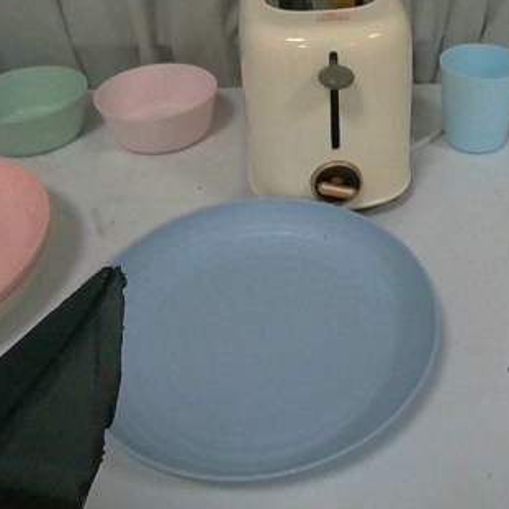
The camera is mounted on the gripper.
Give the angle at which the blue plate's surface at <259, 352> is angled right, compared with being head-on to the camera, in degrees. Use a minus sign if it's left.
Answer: -5
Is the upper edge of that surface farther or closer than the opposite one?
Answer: farther
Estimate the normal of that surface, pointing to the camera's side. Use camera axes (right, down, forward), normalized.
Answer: x=-0.07, y=-0.75, z=-0.66
